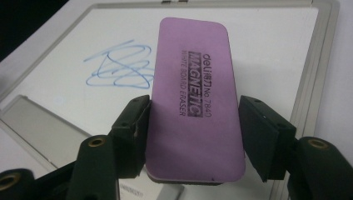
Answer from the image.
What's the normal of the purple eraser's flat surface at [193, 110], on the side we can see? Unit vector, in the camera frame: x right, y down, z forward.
(0.05, -0.41, -0.91)
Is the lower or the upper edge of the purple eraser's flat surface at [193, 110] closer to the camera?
Lower.
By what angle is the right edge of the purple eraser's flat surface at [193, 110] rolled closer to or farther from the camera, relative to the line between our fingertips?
Farther by 2 degrees.
